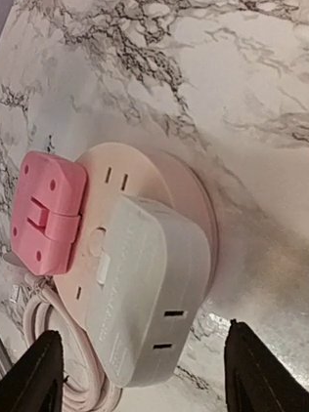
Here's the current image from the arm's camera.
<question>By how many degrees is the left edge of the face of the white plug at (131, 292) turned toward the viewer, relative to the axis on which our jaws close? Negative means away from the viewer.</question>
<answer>-61</answer>
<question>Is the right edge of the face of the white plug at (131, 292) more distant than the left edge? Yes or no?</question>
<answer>No.</answer>
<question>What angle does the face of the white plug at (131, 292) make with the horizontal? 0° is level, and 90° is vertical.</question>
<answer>18°.</answer>
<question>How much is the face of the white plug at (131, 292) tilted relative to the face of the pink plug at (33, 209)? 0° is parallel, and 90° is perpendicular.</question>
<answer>19°.</answer>
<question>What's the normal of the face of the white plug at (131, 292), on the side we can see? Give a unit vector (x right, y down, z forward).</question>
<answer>[-0.85, -0.15, -0.51]</answer>
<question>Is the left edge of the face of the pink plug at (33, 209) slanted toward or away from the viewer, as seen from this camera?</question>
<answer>Away.</answer>
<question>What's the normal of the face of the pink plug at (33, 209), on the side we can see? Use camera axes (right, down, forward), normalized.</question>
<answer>[-0.66, -0.06, -0.75]</answer>
